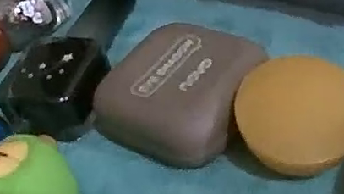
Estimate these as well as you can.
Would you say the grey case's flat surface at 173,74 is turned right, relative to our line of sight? no
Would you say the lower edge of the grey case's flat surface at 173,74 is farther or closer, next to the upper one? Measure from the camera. closer
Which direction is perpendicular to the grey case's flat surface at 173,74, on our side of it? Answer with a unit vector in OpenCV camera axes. (-0.25, -0.68, -0.69)
